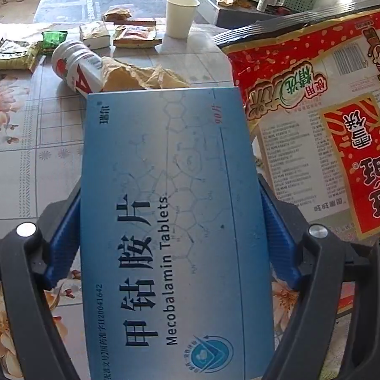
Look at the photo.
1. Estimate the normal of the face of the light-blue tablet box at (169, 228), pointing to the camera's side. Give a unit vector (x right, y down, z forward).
[0.11, -0.30, -0.95]
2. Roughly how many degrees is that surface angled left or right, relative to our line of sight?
3 degrees right
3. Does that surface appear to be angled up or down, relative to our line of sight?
Up
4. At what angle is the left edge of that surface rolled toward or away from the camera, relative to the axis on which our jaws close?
1 degree toward the camera
